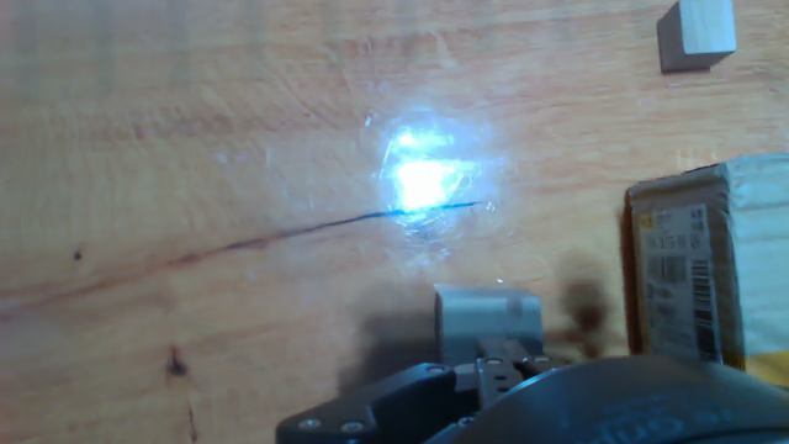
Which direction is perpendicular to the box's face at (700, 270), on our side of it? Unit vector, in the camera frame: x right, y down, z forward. x=-1.00, y=0.07, z=0.04
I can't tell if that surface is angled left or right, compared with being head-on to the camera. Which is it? Left.
